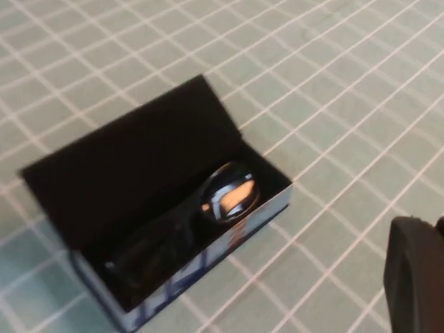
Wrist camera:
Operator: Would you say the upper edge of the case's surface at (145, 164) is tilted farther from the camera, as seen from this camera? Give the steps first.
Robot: Normal (right, down, forward): [0.14, -0.44, -0.89]
Result: Yes.
